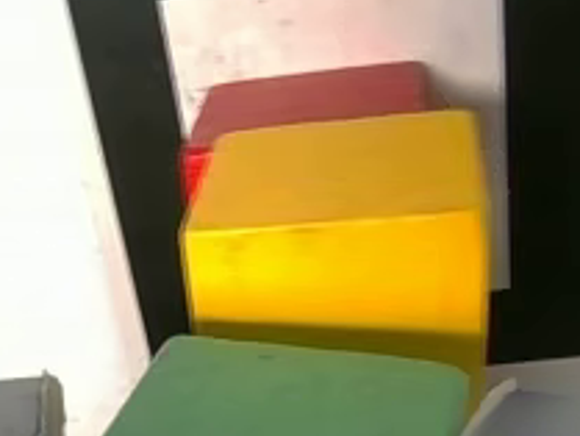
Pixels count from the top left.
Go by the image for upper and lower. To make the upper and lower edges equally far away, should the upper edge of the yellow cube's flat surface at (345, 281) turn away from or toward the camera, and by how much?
Turn it away from the camera by 20 deg
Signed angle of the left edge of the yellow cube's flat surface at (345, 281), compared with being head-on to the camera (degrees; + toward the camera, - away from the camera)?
-6
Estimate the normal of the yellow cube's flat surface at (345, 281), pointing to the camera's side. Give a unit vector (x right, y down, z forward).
(-0.15, 0.29, -0.95)
